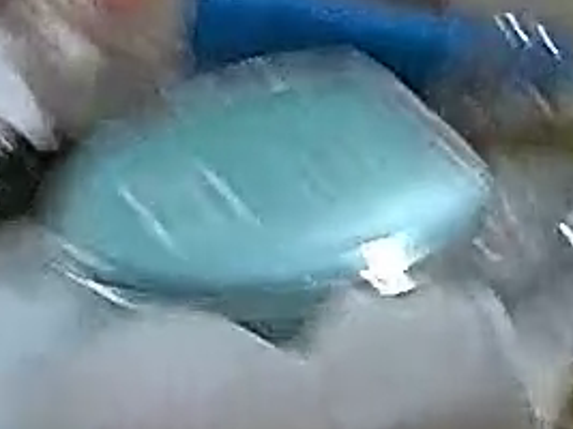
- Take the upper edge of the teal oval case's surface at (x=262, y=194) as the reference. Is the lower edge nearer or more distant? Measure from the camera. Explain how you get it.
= Normal (right, down, forward): (0.09, -0.74, -0.66)
Result: Nearer
